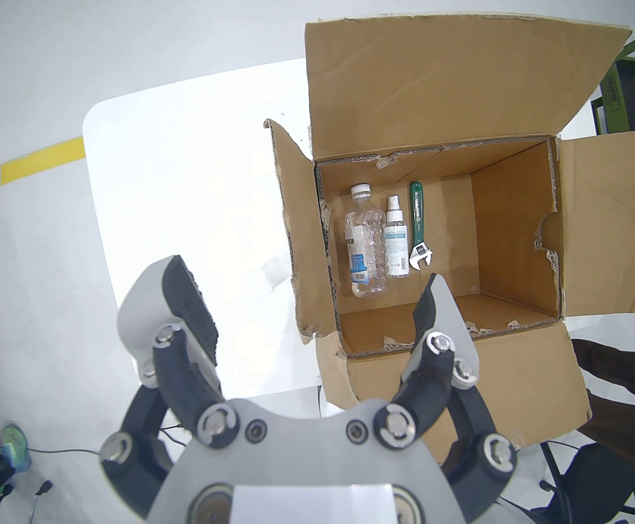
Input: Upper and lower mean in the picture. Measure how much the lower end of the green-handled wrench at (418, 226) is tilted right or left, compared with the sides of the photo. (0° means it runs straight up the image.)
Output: Right by 4°.
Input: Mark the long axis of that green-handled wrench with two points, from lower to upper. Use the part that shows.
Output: (420, 269) and (415, 181)
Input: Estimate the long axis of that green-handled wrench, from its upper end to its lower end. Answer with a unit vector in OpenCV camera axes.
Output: [0.11, 0.99, 0.12]
